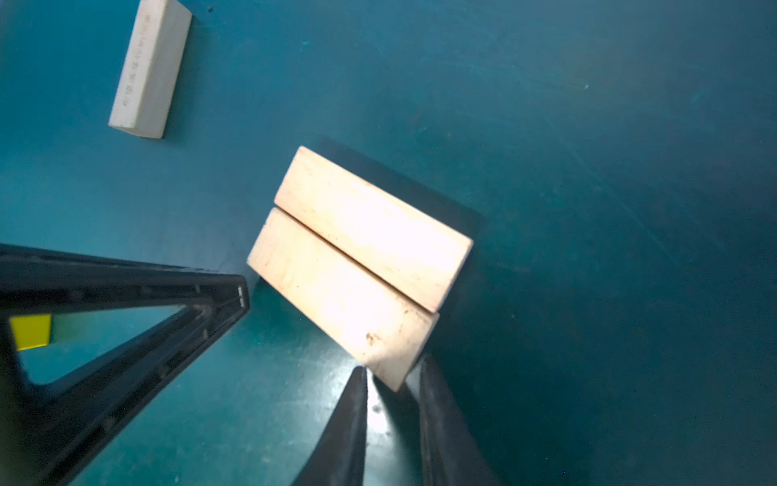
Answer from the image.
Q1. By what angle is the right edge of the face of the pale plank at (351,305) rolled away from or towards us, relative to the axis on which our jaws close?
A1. towards us by 18 degrees

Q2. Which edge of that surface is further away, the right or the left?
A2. the left edge

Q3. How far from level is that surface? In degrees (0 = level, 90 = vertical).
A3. 2 degrees

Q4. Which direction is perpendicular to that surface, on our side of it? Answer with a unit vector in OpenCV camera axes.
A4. [-0.31, -0.11, -0.94]

